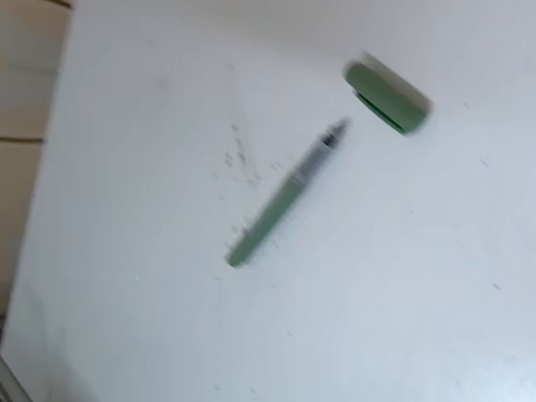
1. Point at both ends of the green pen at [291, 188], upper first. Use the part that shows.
[347, 117] and [231, 266]
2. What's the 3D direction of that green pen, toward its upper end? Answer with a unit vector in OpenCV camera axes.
(0.46, -0.63, -0.62)
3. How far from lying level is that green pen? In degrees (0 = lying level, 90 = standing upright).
1°
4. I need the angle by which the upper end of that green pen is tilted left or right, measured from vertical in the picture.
Right by 38°
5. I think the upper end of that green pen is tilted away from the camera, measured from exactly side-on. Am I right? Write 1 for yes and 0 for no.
0
